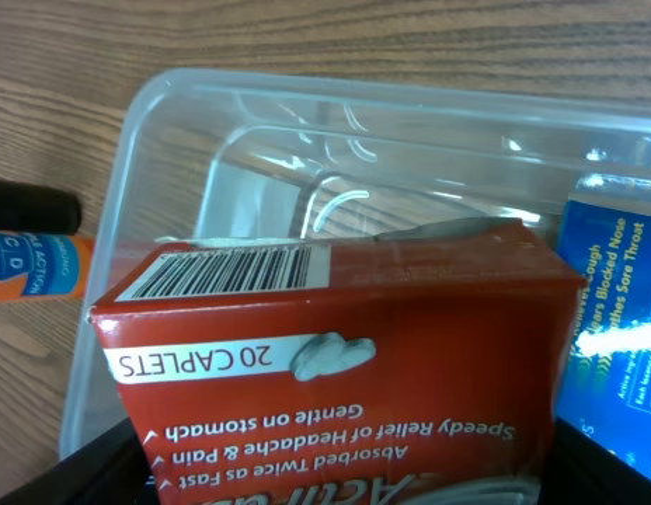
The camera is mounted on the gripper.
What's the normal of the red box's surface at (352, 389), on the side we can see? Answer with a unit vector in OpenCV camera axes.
x=0.03, y=0.35, z=-0.93
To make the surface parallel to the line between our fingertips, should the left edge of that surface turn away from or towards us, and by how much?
turn it away from us by 4 degrees
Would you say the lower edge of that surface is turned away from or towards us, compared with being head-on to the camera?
away
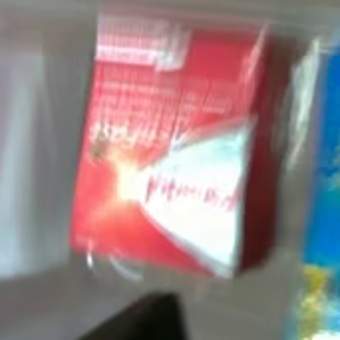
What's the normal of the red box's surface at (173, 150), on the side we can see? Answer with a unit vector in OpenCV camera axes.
x=-0.50, y=0.09, z=-0.86
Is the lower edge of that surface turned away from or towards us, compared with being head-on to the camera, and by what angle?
away by 4 degrees
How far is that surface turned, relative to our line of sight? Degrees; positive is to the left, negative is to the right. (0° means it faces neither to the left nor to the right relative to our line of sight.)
30
